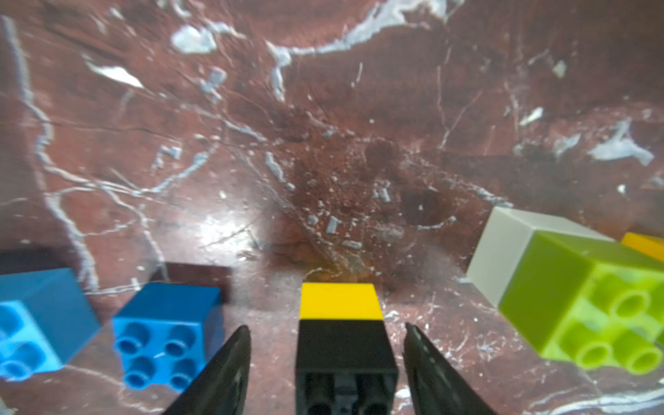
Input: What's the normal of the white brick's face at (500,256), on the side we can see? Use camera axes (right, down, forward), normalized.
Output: x=-0.98, y=-0.14, z=-0.13
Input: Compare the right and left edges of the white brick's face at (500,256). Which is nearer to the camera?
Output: the right edge
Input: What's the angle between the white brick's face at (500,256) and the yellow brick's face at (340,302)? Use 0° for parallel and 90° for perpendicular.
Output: 82 degrees
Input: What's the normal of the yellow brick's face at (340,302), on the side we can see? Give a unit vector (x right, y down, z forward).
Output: x=0.04, y=-0.90, z=-0.42
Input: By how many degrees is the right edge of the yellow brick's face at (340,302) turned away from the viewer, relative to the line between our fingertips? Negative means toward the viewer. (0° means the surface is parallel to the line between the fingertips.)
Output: 2
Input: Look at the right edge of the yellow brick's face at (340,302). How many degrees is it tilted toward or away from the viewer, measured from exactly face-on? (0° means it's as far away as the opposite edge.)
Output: 5 degrees away from the viewer
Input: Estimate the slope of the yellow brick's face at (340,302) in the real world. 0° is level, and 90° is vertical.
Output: 86 degrees
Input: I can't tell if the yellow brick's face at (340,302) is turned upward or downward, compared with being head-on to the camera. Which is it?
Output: upward
